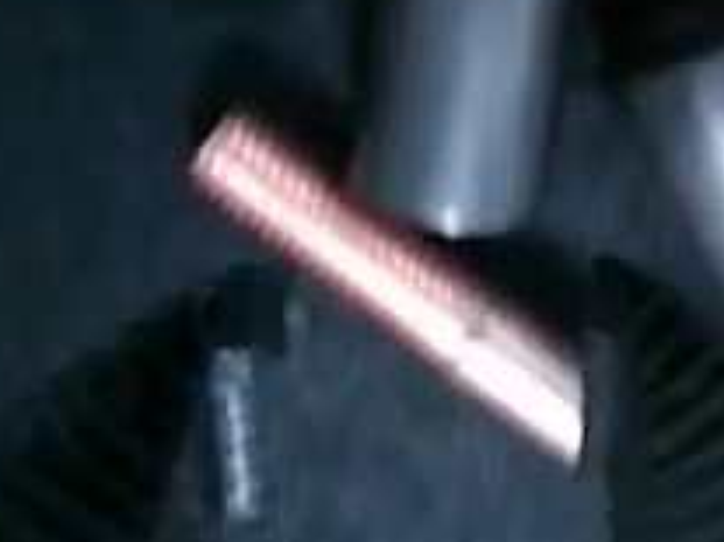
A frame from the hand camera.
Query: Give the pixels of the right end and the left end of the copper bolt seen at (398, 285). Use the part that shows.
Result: (598, 431) and (202, 143)
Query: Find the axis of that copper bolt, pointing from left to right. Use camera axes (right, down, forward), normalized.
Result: (0.79, 0.57, 0.22)
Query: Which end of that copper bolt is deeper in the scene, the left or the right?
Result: Right.
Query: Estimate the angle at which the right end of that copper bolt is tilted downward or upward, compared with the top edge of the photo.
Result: Down by 36°.
